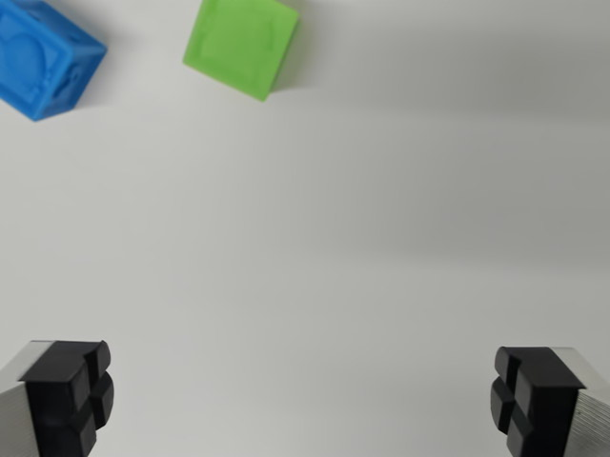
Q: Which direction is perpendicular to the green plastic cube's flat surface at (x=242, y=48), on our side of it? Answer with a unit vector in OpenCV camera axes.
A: (0.01, 0.36, -0.93)
